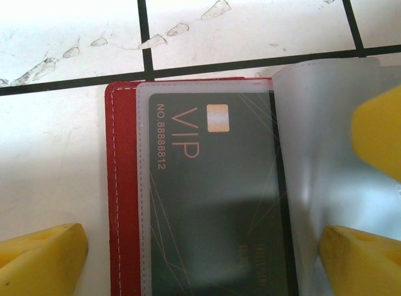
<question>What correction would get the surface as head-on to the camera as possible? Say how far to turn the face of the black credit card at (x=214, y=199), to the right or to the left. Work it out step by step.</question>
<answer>Normal (right, down, forward): x=0.04, y=-0.17, z=-0.98
Result: Turn it 6° left.</answer>
